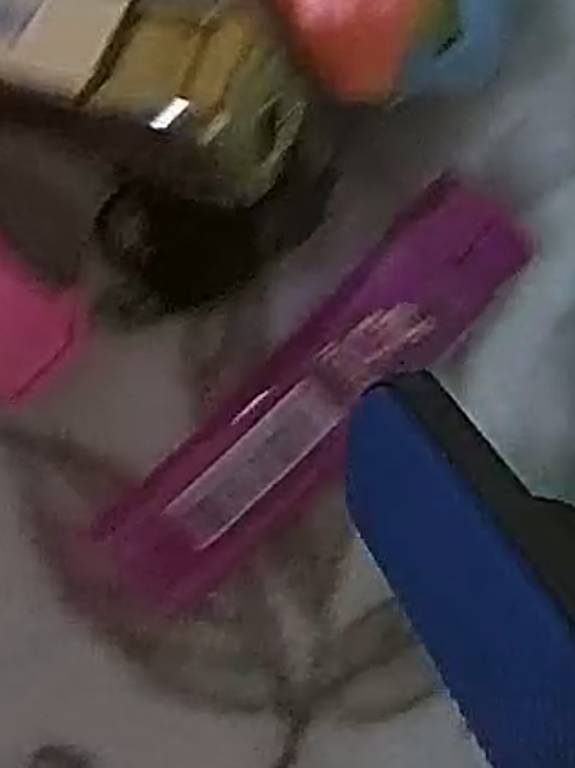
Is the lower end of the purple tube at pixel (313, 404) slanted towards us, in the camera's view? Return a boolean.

True

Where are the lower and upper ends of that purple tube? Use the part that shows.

(114, 591) and (494, 200)

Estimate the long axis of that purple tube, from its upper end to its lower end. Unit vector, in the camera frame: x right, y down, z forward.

(-0.69, 0.69, -0.24)

